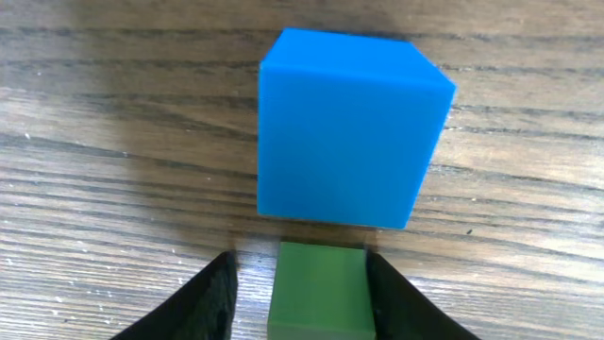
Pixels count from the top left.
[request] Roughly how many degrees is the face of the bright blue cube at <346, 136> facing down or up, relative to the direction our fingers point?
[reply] 4° down
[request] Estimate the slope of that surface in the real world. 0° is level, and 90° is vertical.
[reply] 1°
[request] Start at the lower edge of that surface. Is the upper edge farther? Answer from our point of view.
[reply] no
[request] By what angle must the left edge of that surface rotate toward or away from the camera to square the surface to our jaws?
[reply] turn it 3° toward the camera
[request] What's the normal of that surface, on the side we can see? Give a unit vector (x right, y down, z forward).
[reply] x=-0.06, y=0.52, z=-0.85
